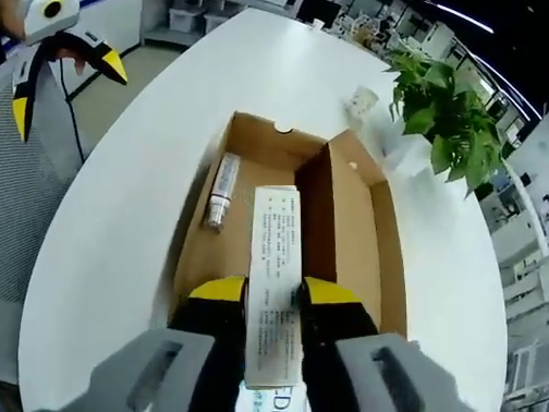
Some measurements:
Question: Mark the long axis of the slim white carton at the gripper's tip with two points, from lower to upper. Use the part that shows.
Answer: (270, 389) and (277, 185)

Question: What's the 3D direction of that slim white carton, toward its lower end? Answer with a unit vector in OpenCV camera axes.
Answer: [-0.03, 0.90, -0.43]

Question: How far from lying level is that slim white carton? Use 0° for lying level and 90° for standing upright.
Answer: 5°

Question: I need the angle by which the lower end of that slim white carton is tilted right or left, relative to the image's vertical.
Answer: 2° left

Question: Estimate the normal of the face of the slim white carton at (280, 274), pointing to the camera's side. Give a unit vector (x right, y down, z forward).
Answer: [0.18, -0.43, -0.88]

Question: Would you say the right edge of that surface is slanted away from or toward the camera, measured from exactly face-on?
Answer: away from the camera

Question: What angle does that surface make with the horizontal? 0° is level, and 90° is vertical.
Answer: 10°

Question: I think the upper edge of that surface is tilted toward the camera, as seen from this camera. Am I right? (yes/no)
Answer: no

